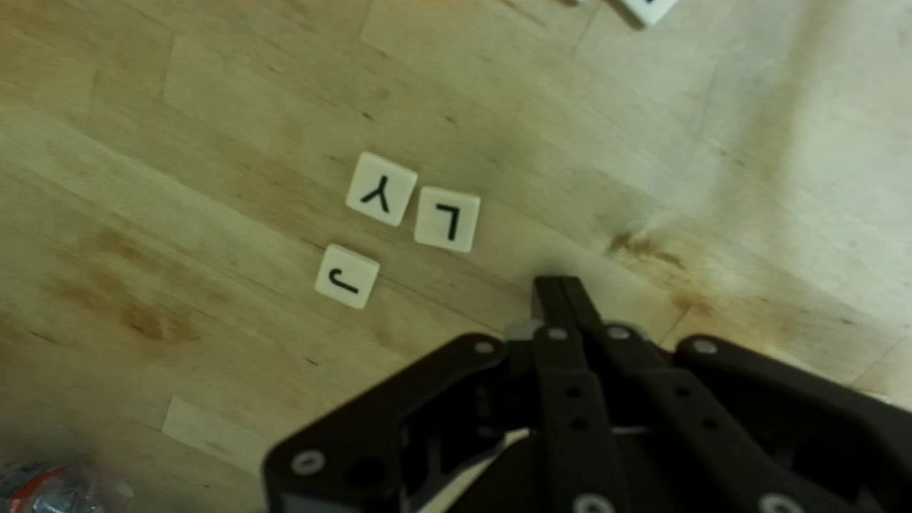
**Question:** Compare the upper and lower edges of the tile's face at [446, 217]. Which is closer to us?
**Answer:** the upper edge

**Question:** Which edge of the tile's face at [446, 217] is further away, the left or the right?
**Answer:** the left edge

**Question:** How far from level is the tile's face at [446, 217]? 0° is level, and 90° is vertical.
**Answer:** 0°

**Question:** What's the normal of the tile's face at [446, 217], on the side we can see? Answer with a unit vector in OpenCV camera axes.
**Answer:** x=-0.14, y=0.40, z=-0.91

